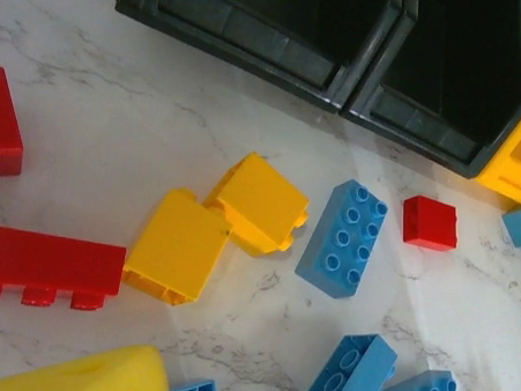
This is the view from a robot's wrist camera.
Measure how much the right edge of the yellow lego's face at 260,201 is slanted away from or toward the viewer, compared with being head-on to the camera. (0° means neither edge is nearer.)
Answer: 26 degrees away
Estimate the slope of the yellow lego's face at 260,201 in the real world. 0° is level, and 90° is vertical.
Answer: 1 degree
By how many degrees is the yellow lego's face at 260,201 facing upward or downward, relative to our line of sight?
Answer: 16 degrees up
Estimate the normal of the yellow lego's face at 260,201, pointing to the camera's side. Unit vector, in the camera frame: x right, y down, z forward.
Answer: x=0.42, y=-0.27, z=-0.87
